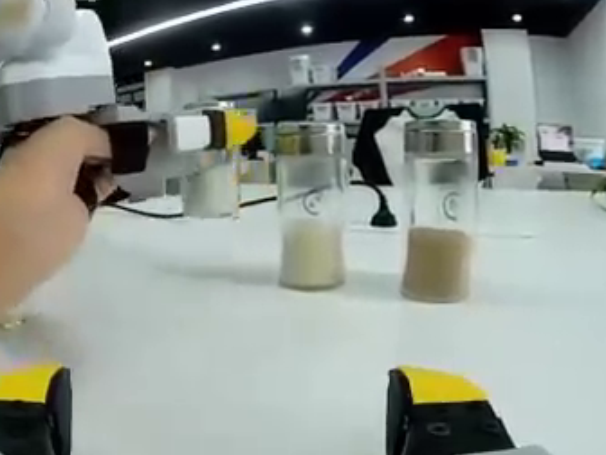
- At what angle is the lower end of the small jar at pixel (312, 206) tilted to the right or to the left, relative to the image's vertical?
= 1 deg to the right
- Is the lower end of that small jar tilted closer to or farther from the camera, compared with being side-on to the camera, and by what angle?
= 8 deg farther from the camera
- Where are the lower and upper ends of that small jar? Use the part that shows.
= (311, 289) and (309, 122)
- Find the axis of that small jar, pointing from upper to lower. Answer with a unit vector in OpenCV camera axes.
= [0.01, 0.98, 0.19]
